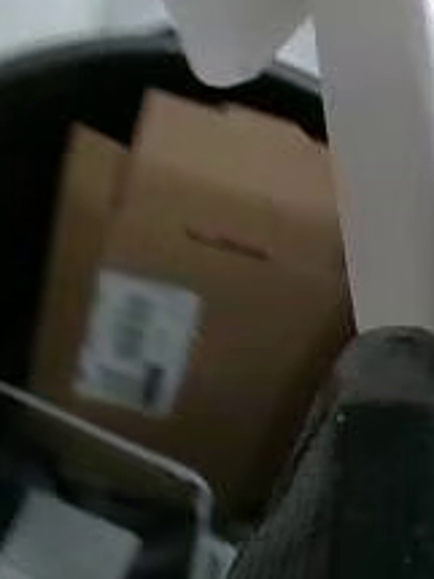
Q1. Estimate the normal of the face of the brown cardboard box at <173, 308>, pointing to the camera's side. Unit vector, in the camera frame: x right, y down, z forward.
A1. (-0.18, 0.63, -0.76)

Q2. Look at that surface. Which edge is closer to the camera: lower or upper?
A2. Upper.

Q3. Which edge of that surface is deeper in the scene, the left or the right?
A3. Left.

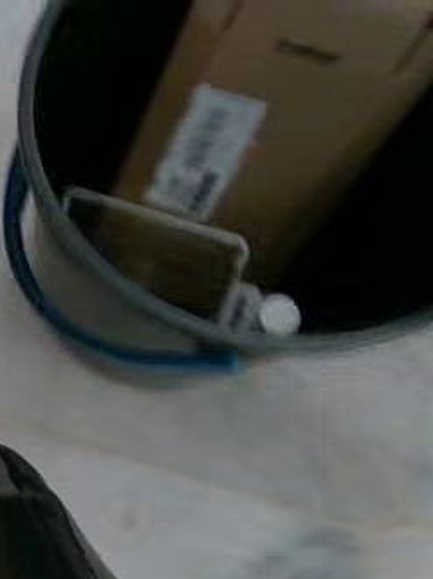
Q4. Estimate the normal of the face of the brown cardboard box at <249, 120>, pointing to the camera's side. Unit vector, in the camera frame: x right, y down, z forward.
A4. (0.01, 0.62, -0.78)

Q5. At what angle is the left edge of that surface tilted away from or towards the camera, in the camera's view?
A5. 4 degrees towards.

